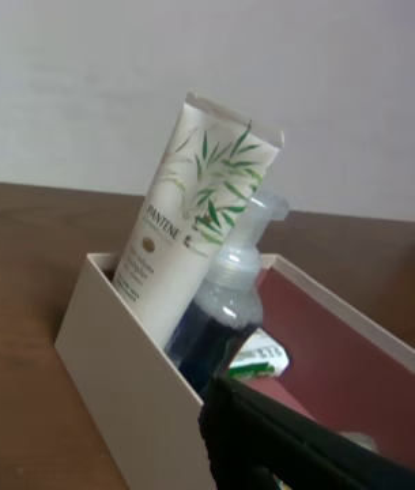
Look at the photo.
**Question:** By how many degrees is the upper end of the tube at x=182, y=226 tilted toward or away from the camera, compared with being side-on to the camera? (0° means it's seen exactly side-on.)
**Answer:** 21 deg toward.

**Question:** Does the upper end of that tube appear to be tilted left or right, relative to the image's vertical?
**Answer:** Right.

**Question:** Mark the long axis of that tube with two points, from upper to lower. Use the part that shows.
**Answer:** x=239, y=106 and x=131, y=334

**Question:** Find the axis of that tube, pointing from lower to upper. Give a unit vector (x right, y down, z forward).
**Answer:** [0.40, -0.85, -0.35]

